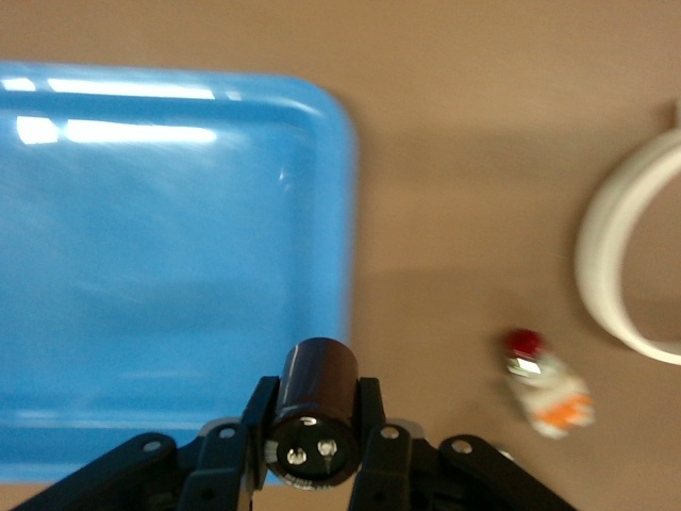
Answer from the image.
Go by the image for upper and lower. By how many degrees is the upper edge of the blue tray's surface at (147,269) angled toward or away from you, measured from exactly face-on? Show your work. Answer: Normal (right, down, forward): x=0.04, y=0.27, z=-0.96
Result: Toward by 19 degrees.
